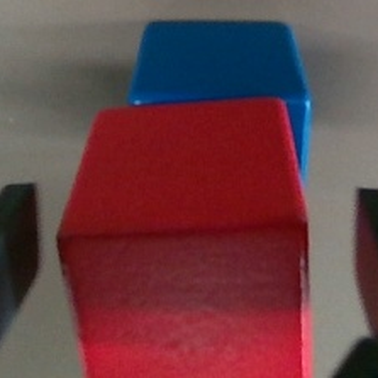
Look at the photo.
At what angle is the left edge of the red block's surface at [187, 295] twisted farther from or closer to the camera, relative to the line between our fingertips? 1° closer
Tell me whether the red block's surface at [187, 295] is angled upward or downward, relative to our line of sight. Down
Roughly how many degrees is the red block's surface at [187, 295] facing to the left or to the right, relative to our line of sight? 3° left
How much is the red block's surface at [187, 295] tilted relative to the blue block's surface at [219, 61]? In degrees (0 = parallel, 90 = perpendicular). 87°
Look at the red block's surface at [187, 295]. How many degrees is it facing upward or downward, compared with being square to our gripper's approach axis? 11° down
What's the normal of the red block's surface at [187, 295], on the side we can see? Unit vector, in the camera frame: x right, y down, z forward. (-0.04, 0.59, -0.81)
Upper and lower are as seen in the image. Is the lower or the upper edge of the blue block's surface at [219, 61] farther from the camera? Upper
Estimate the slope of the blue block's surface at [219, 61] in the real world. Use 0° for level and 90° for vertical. 89°
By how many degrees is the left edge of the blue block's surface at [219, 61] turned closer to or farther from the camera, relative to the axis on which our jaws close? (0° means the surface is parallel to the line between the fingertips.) 2° closer
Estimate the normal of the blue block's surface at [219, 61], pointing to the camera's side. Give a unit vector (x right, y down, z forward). (-0.01, -0.78, -0.63)
